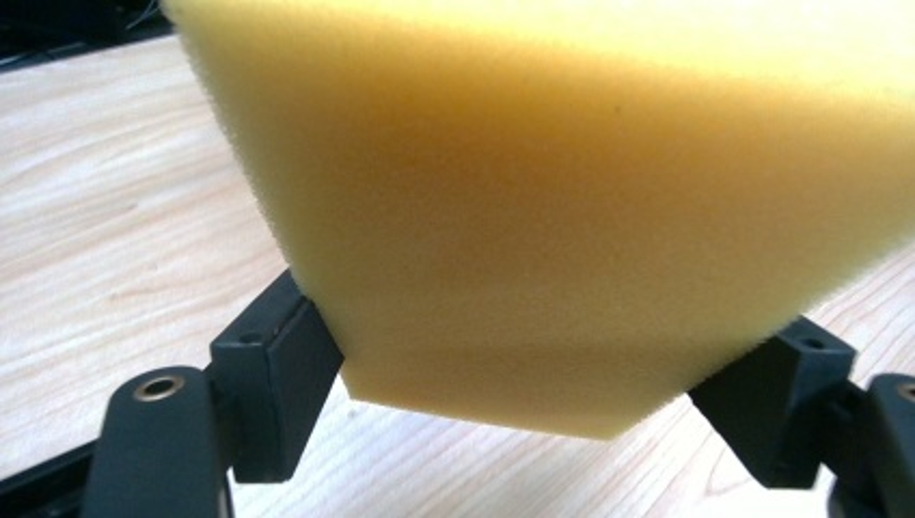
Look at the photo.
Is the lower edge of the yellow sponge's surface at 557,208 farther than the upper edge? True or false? true
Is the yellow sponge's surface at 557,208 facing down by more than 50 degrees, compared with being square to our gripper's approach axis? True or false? false
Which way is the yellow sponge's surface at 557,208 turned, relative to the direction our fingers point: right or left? left
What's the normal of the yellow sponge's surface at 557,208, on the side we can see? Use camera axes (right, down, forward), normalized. x=-0.15, y=0.81, z=-0.56
